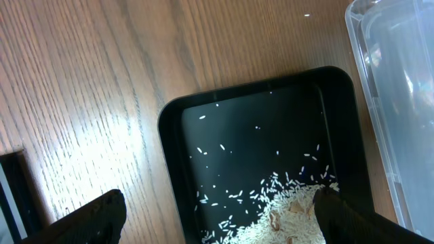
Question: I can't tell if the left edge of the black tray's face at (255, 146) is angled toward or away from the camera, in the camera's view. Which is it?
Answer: Toward

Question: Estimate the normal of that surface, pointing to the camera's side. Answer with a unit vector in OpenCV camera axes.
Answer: (0.09, 0.05, -1.00)

